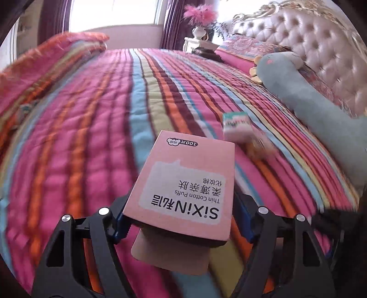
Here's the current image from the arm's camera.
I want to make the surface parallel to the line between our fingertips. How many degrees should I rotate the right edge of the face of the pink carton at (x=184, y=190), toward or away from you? turn it away from me by 2 degrees
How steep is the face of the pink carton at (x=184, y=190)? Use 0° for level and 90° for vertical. 13 degrees
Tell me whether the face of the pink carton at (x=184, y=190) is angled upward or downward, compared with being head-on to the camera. up
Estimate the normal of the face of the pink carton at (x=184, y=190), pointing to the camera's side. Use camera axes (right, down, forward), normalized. x=-0.03, y=-0.62, z=-0.78
